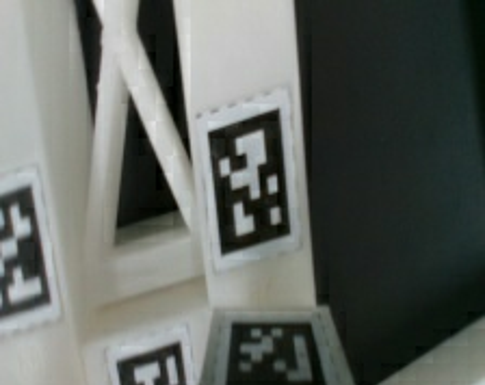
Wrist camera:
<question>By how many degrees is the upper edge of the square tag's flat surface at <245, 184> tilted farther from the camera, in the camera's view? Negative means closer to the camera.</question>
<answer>-8</answer>
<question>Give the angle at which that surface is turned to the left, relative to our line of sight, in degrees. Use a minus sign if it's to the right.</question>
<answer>2</answer>
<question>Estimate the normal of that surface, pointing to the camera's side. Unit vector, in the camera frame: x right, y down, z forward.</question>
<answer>[-0.05, 0.15, -0.99]</answer>
